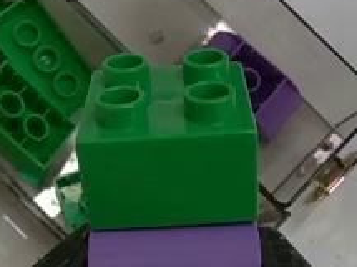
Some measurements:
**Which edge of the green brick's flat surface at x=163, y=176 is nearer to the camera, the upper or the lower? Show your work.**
Normal (right, down, forward): (-0.03, 0.40, -0.92)
Result: The upper edge

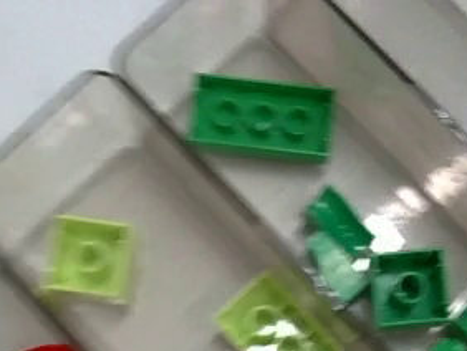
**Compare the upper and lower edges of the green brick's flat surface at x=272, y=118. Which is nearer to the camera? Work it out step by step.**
Normal (right, down, forward): (-0.05, -0.37, -0.93)
Result: The lower edge

